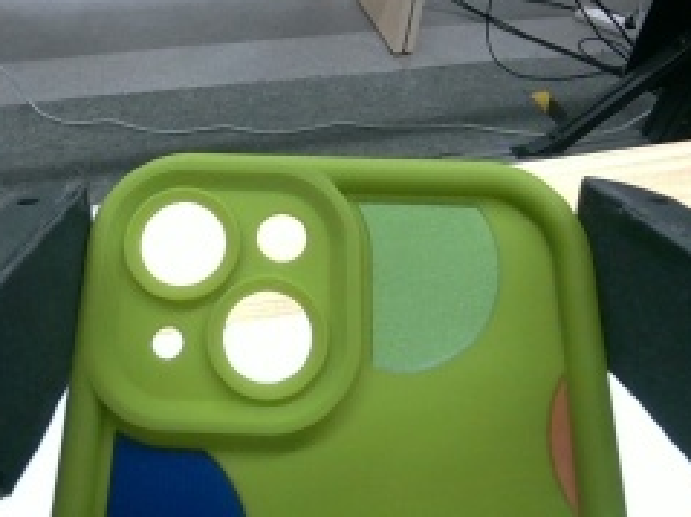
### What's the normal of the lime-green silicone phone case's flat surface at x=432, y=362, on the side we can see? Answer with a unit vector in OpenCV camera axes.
[0.12, -0.07, -0.99]

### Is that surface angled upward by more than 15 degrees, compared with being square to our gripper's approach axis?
Yes

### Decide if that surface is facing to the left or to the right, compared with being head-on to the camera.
To the right

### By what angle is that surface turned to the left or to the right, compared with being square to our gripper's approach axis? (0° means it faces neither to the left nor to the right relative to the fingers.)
To the right by 1 degree

